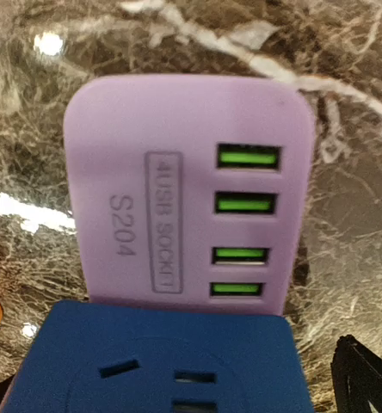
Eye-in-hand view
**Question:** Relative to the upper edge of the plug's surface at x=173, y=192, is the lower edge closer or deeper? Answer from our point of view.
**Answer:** Deeper.

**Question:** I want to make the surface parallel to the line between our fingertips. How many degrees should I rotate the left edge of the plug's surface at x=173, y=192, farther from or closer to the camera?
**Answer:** Turn it farther from the camera by 3 degrees.

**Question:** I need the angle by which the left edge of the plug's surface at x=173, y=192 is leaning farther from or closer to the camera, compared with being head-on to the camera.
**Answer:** Farther by 5 degrees.

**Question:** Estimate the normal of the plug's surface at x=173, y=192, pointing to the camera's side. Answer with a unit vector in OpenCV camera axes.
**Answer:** x=-0.02, y=0.38, z=-0.93

